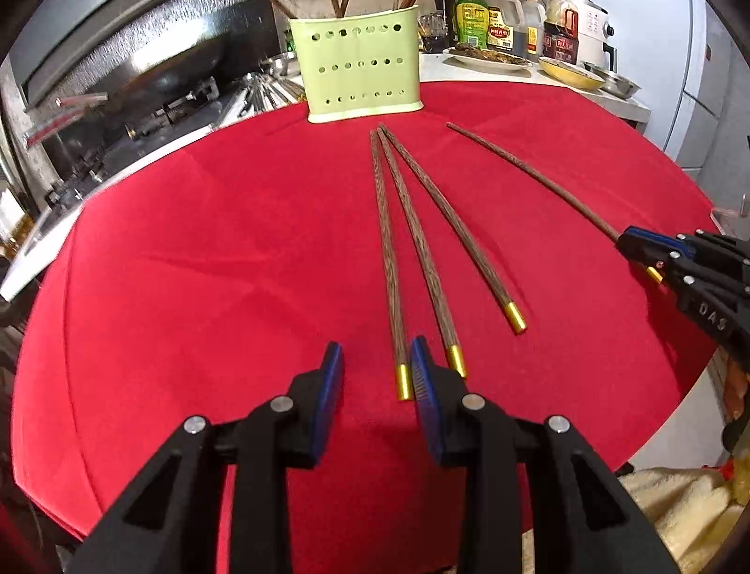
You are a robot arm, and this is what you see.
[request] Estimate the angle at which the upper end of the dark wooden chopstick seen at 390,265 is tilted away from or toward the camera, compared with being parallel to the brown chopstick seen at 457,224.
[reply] Away by 2 degrees.
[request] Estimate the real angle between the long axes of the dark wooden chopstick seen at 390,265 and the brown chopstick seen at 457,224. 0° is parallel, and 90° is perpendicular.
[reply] 12 degrees.
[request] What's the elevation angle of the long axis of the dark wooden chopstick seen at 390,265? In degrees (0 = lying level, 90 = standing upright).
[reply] 0 degrees.
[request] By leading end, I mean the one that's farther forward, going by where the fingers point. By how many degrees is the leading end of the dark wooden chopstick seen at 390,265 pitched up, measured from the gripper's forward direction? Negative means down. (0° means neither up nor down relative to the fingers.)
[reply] 38
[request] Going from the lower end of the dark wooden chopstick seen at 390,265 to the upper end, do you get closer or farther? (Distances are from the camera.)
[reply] Farther.
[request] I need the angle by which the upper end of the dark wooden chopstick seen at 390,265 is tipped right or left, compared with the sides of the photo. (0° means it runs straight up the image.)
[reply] Left by 7 degrees.
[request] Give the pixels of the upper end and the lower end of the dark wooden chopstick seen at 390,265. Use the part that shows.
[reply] 372,130 and 405,400
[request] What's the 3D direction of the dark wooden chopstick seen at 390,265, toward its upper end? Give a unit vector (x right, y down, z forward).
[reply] [-0.06, -0.81, 0.58]
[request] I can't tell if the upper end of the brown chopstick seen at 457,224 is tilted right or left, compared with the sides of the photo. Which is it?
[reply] Left.
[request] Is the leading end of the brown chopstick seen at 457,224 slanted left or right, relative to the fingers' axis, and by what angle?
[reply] Left by 19 degrees.
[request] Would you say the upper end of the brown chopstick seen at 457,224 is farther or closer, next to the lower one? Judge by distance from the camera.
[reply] Farther.
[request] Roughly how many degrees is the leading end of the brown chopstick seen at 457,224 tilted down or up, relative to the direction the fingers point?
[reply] Up by 36 degrees.
